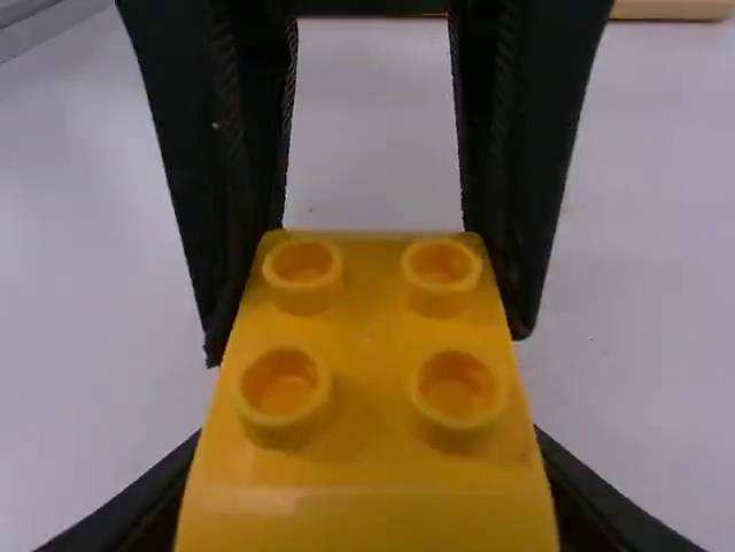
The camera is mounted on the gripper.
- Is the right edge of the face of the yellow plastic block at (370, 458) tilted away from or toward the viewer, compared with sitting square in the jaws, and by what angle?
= 1 degree away from the viewer
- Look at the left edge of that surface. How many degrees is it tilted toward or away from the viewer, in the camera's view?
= 1 degree toward the viewer
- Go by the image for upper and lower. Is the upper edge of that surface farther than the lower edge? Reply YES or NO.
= YES
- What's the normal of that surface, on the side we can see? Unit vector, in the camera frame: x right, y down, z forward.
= (0.00, -0.56, -0.83)
